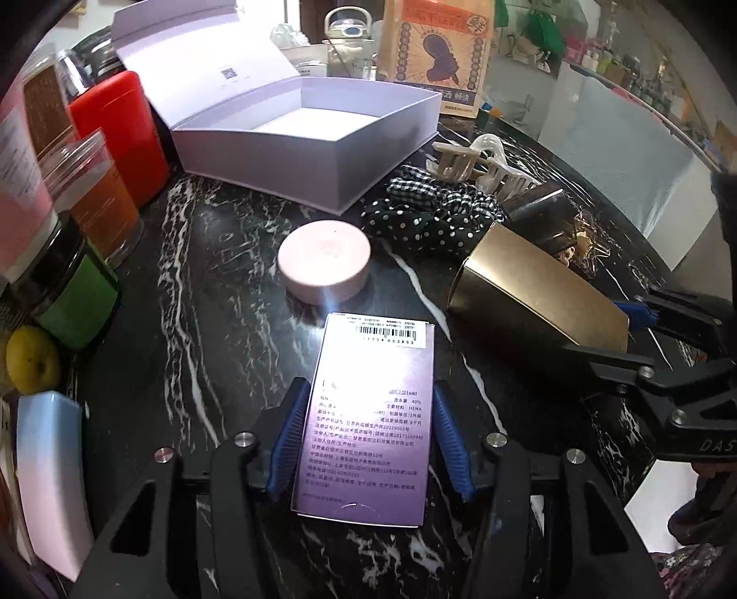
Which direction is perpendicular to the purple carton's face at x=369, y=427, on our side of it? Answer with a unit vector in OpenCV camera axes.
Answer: x=0.03, y=-0.57, z=-0.82
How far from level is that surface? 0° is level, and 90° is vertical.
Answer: 1 degree
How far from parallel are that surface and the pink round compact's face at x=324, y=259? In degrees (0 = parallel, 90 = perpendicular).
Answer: 1 degree
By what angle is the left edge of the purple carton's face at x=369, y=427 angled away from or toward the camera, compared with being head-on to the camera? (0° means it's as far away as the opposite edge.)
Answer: 2 degrees toward
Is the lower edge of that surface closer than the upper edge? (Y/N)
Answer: Y
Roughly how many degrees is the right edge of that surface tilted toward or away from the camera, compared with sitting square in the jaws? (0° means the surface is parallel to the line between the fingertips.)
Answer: 1 degree away
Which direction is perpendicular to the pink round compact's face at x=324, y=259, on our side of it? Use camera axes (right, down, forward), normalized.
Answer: x=0.04, y=-0.55, z=-0.83
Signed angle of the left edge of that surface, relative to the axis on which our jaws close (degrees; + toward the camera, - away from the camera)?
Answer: 1
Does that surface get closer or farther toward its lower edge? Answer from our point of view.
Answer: closer
